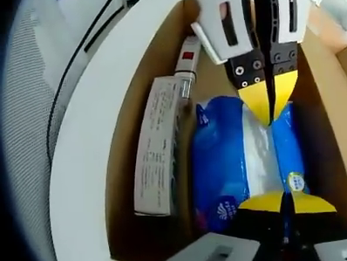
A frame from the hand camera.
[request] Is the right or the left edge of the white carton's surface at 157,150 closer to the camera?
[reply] right
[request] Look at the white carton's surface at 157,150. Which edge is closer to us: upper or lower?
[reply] lower
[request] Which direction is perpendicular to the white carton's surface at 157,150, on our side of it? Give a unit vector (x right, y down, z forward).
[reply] x=-0.13, y=-0.47, z=-0.87
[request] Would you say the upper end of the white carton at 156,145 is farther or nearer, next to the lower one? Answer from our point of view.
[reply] farther
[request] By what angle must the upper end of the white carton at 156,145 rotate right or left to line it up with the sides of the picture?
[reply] turn it 5 degrees left
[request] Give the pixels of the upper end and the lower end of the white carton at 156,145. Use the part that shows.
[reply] 168,75 and 155,216
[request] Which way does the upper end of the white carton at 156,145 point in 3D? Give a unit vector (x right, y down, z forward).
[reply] x=0.10, y=-0.88, z=0.46
